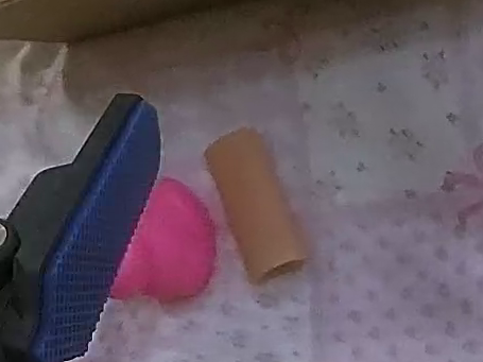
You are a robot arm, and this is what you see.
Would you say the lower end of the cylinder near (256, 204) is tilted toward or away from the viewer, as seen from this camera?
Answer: toward the viewer
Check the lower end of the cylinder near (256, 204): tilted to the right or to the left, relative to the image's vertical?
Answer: to the right
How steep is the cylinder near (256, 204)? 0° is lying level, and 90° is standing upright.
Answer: 1°
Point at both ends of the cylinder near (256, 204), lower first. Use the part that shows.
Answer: (282, 277) and (231, 131)
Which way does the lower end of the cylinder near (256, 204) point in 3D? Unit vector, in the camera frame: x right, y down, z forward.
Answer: [0.29, 0.90, -0.33]
